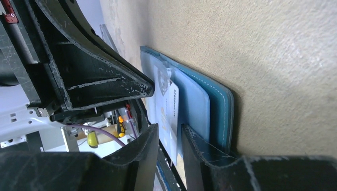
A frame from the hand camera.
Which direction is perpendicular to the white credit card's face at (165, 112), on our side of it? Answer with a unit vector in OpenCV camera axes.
(-0.92, 0.20, -0.35)

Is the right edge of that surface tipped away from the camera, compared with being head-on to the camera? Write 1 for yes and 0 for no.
0

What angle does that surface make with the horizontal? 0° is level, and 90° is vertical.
4 degrees

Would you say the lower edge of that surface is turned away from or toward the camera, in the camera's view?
away

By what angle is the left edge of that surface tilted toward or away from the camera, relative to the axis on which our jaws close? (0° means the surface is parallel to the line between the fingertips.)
away by 66 degrees

